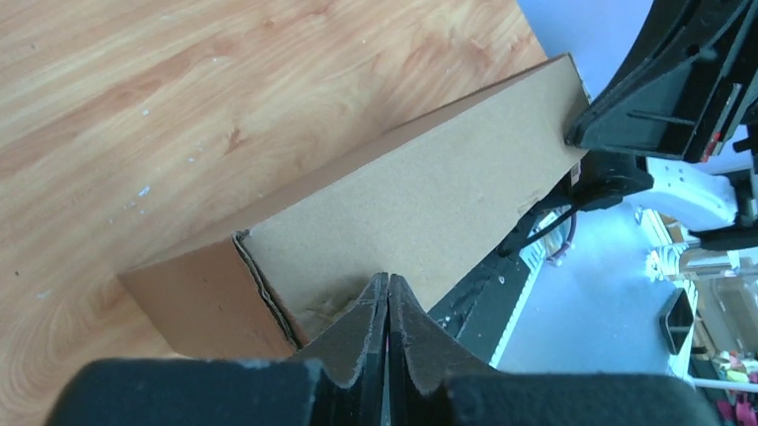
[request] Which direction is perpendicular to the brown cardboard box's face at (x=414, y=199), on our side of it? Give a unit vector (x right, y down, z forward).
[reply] [0.58, -0.24, -0.77]
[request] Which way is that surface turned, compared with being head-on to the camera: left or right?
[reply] Right.
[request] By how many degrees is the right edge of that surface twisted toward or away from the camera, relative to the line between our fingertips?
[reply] Away from the camera by 36 degrees.
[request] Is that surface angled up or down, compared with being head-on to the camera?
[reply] Up.
